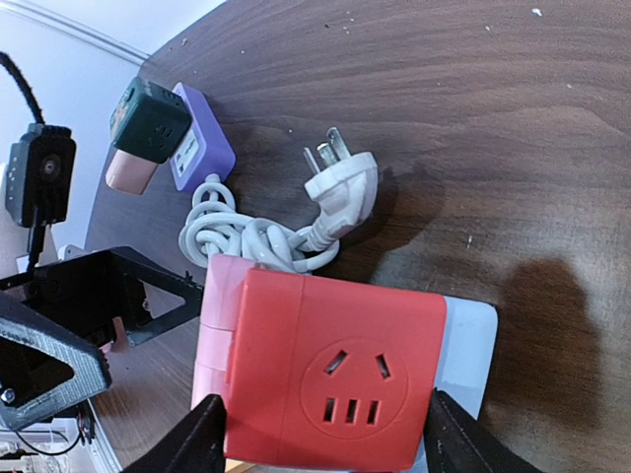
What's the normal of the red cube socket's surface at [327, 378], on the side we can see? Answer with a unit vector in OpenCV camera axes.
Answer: (0.08, -0.15, -0.99)
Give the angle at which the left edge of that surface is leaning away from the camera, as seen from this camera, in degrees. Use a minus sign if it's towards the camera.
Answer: -7
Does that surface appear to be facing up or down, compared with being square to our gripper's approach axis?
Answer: up
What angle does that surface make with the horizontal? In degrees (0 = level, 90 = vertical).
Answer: 43°
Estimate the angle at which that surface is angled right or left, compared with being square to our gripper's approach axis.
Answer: right by 7°
